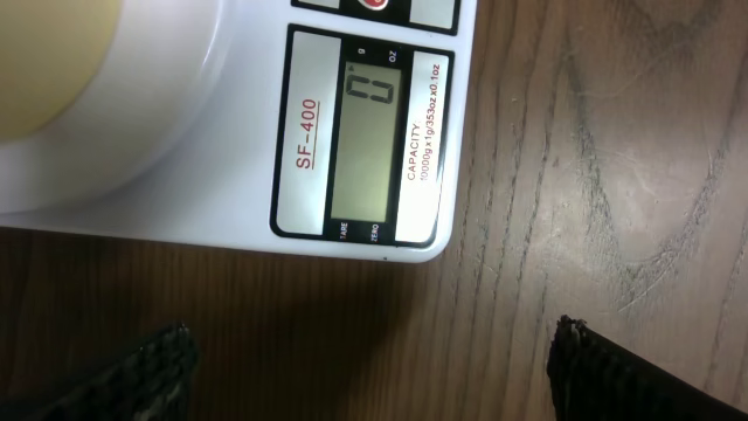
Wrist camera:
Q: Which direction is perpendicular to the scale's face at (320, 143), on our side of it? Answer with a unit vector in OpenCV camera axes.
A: [0.15, 0.06, -0.99]
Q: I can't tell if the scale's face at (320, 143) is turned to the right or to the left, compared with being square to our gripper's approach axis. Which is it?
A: right
